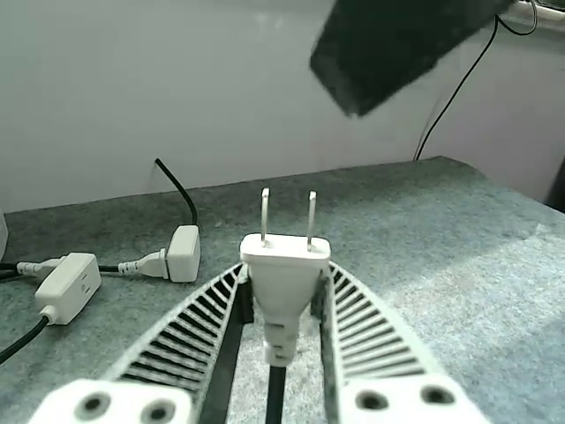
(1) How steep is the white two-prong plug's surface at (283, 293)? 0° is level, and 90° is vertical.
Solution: 87 degrees
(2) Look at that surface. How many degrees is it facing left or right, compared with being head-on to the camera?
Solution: left by 6 degrees
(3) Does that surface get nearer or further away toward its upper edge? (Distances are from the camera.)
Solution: nearer
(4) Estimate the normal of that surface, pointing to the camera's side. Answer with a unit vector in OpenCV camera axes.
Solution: x=-0.09, y=0.52, z=-0.85
